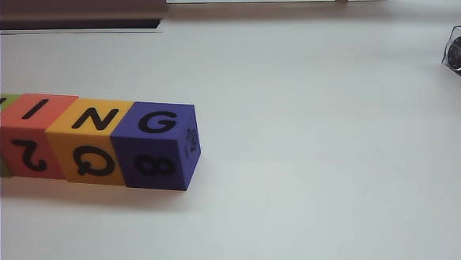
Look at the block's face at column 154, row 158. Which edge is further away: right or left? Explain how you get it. Normal (right, down, forward): (-0.17, 0.55, -0.82)
Result: the left edge
